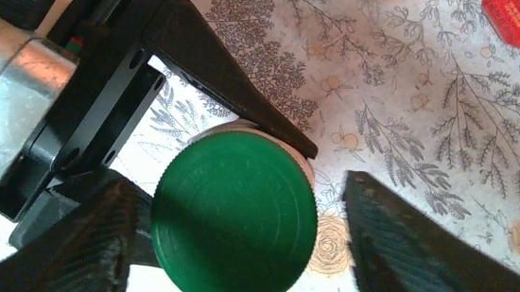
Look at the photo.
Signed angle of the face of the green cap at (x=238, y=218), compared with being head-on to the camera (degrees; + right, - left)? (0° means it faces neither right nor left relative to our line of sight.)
-6
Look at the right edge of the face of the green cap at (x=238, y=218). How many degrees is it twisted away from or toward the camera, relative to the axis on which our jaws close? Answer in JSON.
{"direction": "toward", "degrees": 6}
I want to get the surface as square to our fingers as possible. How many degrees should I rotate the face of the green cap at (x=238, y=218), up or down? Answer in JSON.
{"turn": "down", "degrees": 38}
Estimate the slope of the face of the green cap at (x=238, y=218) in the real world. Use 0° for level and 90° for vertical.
4 deg
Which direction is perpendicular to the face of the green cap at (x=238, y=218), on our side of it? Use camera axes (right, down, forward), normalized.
x=-0.05, y=0.02, z=-1.00
